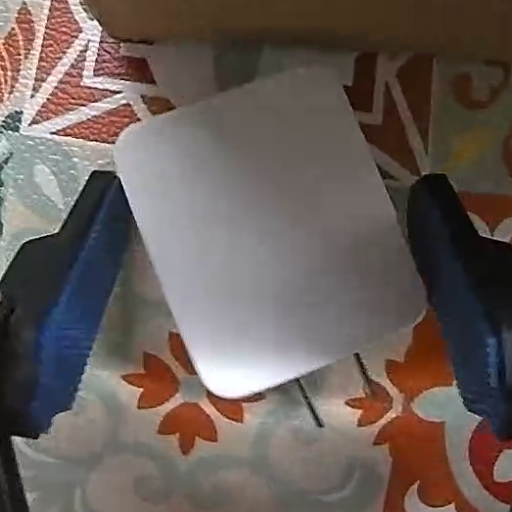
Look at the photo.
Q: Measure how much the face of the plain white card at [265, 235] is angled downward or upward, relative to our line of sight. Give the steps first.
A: Normal (right, down, forward): (0.04, 0.07, -1.00)
Result: Down by 2°
